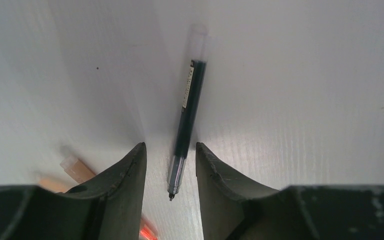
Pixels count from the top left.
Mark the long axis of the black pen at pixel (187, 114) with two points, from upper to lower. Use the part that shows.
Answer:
(205, 26) and (170, 200)
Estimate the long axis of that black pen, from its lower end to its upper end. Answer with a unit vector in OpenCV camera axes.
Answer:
[0.19, -0.91, -0.36]
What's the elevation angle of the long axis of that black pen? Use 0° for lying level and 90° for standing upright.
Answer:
0°
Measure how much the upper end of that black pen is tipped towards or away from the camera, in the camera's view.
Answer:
towards the camera by 23°
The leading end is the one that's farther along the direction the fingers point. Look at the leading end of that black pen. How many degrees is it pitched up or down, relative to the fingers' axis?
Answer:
up by 62°
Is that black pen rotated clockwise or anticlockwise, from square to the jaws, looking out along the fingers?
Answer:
clockwise
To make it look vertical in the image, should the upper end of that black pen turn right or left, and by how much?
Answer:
turn it left by 11°
